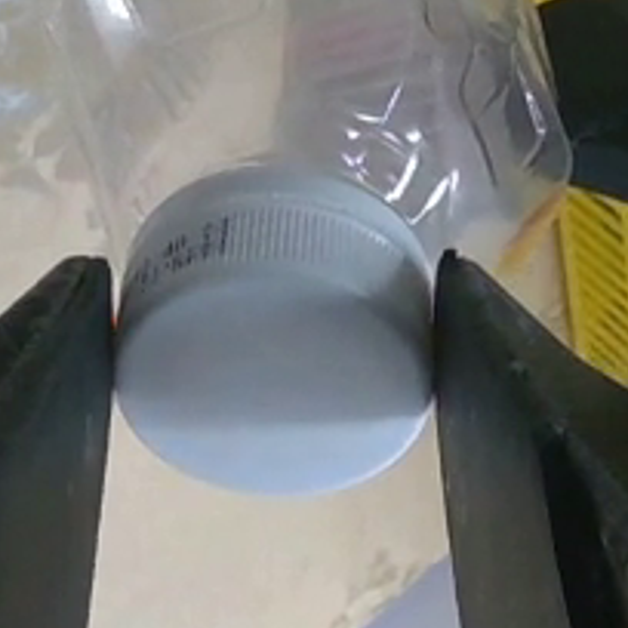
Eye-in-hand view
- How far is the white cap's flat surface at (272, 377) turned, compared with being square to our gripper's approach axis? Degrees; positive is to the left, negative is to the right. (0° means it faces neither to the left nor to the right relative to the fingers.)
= 2
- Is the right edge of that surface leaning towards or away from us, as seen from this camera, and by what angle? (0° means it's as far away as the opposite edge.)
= towards us by 3°
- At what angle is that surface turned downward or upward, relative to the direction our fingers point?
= upward by 23°
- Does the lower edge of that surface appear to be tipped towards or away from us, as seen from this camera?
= away from us
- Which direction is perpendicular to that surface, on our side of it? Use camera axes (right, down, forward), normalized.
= x=-0.01, y=0.58, z=-0.81
